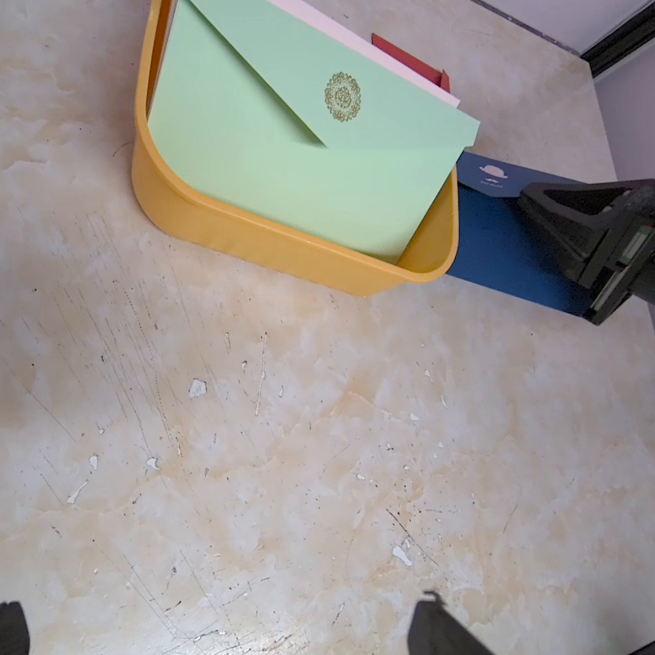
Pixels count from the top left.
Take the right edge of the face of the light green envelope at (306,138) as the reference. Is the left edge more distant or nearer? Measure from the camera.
nearer
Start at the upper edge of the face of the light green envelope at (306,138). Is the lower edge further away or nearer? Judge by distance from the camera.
further away
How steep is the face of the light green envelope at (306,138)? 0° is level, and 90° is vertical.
53 deg
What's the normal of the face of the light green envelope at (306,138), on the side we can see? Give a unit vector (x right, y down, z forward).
x=0.29, y=0.55, z=-0.78
